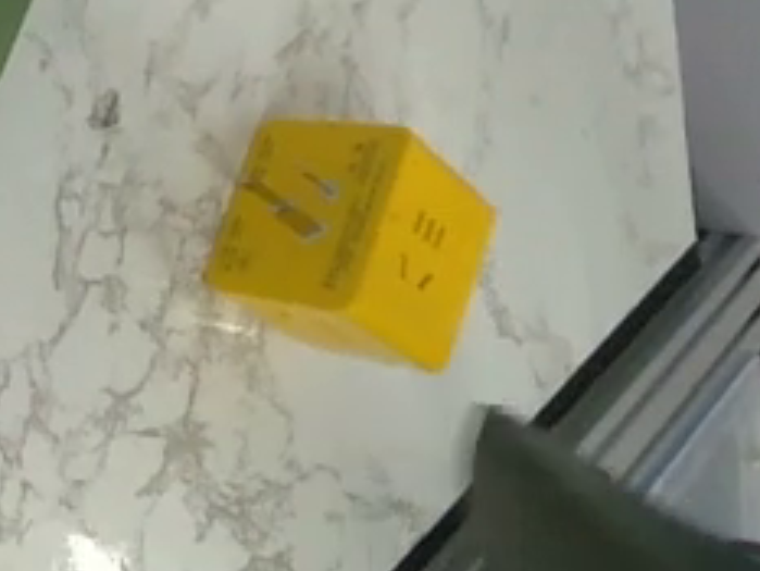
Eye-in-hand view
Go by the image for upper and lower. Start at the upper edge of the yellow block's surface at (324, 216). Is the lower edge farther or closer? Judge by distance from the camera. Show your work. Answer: Normal (right, down, forward): (-0.49, -0.35, -0.80)
Result: closer
